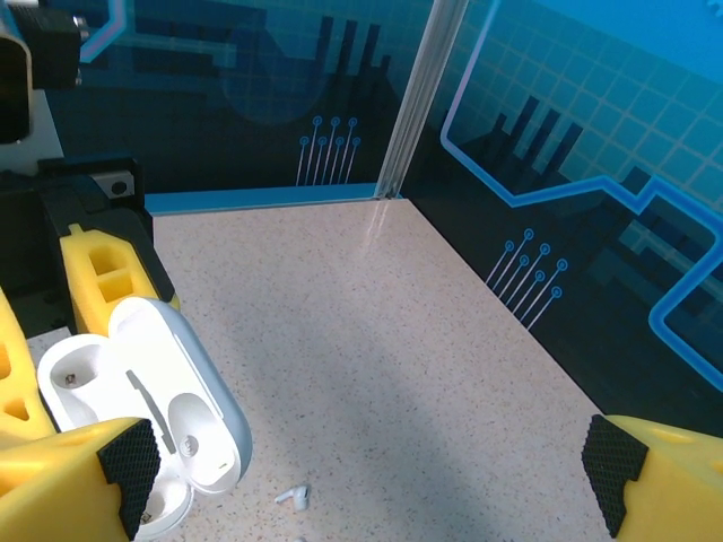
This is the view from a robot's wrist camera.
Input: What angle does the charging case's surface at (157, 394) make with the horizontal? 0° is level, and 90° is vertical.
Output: 58°.
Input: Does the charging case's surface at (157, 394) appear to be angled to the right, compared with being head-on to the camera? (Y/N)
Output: N
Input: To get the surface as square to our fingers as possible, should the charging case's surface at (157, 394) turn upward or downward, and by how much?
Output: Turn it down by 26°.
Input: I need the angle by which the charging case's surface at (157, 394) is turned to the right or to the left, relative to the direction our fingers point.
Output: Left by 19°.
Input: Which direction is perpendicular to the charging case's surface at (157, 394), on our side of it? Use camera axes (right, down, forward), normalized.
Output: (-0.30, -0.01, -0.95)
